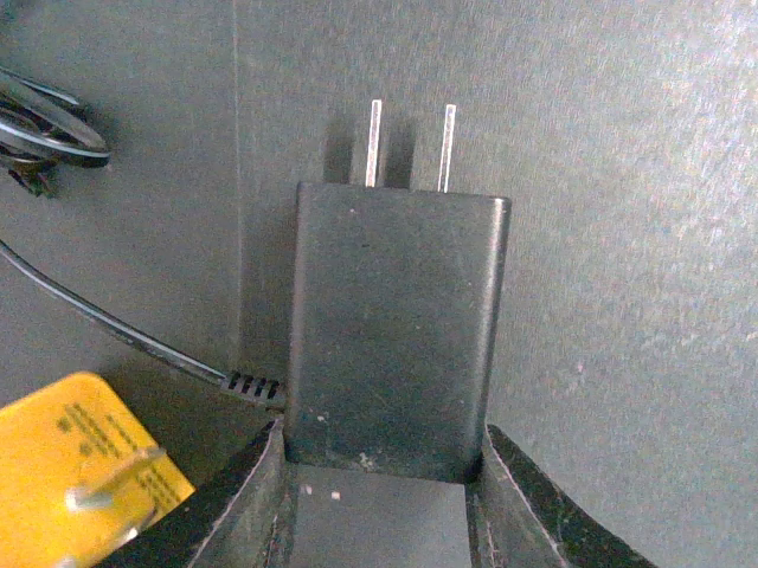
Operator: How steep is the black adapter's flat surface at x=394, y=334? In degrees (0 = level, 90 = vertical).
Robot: 3°
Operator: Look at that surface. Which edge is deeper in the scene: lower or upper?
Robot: lower
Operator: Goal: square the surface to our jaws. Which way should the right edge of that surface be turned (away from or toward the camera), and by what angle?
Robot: turn it away from the camera by 3°
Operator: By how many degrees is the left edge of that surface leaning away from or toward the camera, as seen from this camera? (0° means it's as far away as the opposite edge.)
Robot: away by 2°
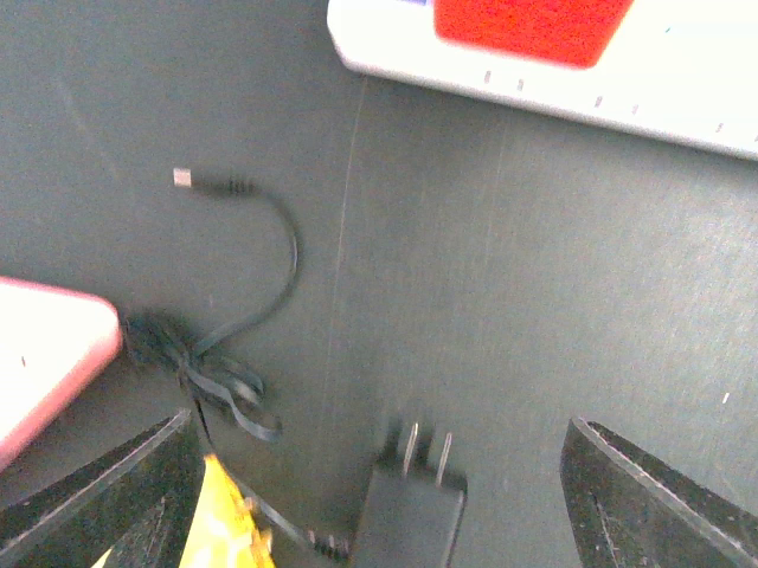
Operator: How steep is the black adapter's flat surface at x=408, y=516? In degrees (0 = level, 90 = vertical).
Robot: 2°
